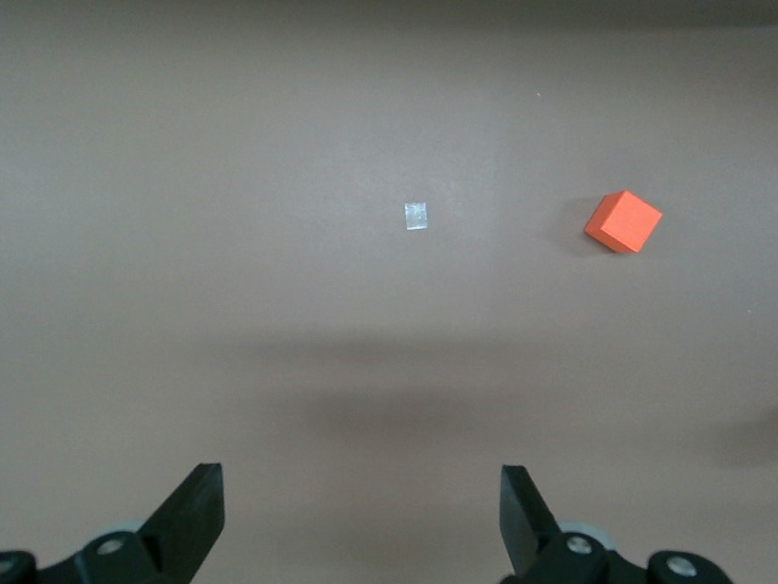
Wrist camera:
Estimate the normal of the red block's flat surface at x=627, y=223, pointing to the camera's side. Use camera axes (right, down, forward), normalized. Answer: [-0.01, 0.12, -0.99]
